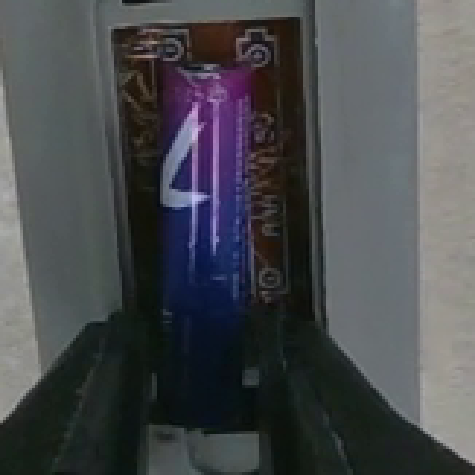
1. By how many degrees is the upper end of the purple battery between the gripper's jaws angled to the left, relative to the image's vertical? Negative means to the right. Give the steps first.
Ends: upper [213, 66]; lower [197, 429]
Result: -2
